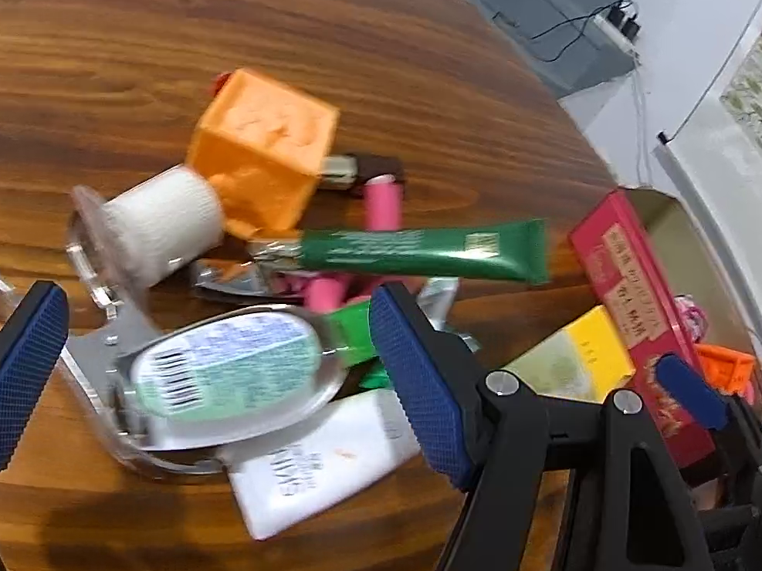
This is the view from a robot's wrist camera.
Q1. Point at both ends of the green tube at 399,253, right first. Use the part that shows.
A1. 548,251 and 249,250

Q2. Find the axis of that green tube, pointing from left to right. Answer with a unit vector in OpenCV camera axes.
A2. [0.98, 0.05, -0.18]

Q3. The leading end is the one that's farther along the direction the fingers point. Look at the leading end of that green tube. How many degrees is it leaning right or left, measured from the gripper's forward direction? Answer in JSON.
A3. {"direction": "left", "degrees": 61}

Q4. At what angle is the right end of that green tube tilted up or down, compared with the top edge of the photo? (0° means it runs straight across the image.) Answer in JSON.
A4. {"direction": "none", "degrees": 0}

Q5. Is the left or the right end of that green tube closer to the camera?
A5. Right

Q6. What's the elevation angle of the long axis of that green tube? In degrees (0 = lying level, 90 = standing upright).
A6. 36°

